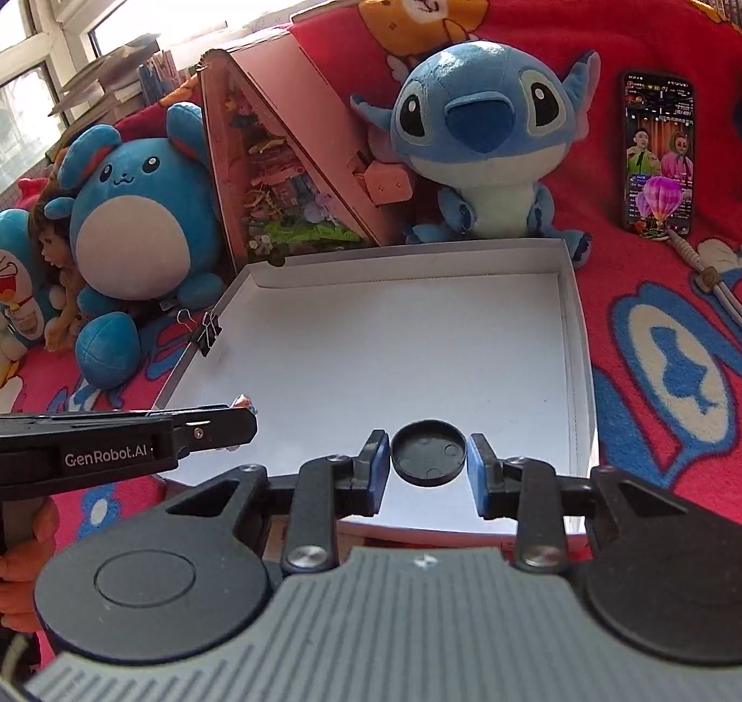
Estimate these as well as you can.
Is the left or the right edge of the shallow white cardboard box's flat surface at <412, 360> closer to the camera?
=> Right
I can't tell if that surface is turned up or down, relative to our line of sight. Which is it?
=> Up
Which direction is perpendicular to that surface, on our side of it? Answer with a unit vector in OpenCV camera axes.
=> [-0.28, -0.64, -0.71]
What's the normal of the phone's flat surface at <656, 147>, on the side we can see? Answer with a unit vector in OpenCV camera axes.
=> [-0.42, 0.47, -0.78]
